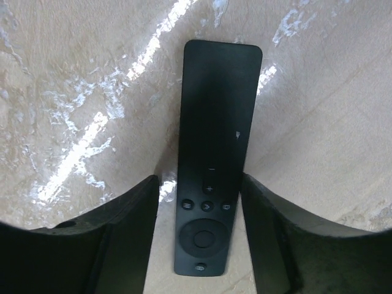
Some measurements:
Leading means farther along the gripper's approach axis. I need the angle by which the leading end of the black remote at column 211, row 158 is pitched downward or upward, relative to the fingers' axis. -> 60° up
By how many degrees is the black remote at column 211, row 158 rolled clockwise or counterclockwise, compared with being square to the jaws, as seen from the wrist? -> 6° CW
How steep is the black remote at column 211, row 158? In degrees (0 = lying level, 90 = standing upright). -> 1°
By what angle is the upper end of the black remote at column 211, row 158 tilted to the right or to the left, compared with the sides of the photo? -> 6° right
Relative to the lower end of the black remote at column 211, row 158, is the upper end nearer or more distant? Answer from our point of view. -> nearer
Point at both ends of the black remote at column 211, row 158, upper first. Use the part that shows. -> column 224, row 42 and column 197, row 277
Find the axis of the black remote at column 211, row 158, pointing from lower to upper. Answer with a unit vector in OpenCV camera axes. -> (0.08, -0.94, -0.33)
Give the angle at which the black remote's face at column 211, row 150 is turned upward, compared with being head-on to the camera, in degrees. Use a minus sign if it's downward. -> -21
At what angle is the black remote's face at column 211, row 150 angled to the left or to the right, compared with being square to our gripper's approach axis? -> 2° right
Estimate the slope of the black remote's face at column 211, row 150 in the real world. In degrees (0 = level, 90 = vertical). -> 2°
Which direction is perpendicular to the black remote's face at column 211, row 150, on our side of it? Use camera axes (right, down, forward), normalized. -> (0.01, 0.34, -0.94)
